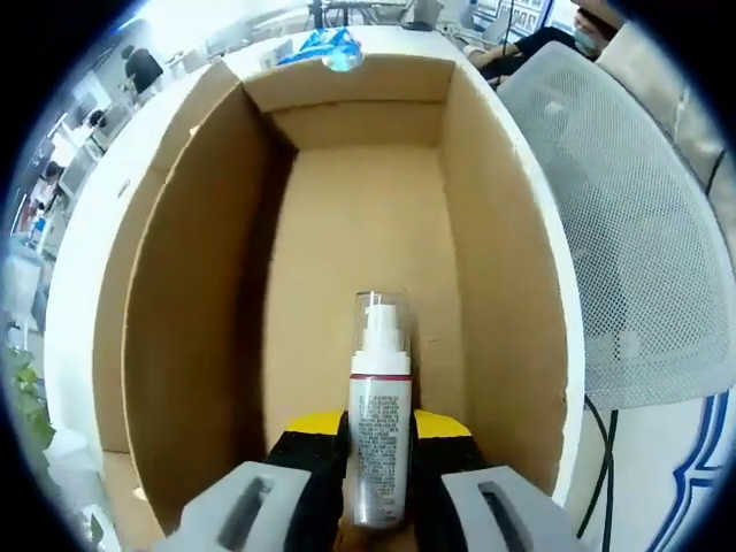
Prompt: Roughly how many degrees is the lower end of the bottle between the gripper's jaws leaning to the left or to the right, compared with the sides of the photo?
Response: 0 deg.

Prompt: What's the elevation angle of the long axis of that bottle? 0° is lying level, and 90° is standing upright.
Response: 10 deg.

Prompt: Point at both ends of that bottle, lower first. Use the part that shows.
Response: [380, 528] and [379, 292]

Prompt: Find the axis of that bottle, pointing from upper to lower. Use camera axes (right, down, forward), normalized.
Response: (-0.02, 0.87, -0.49)

